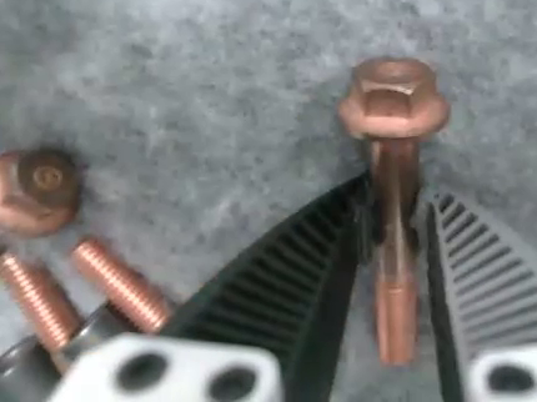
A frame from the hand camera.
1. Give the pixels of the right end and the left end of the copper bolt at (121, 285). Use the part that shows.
(164, 325) and (77, 244)
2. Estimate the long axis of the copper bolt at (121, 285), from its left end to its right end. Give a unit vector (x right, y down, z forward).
(0.71, 0.70, 0.06)
